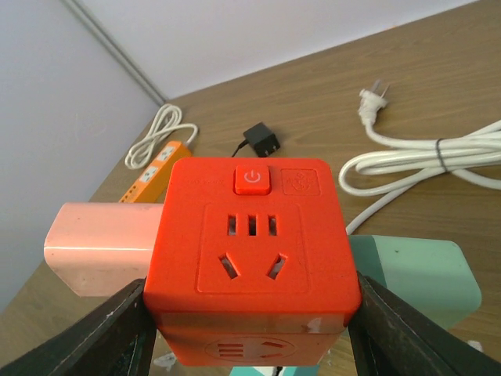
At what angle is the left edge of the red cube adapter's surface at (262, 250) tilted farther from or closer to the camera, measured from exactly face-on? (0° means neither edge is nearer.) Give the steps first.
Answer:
Normal (right, down, forward): (0.02, -0.64, -0.77)
Result: 3 degrees closer to the camera
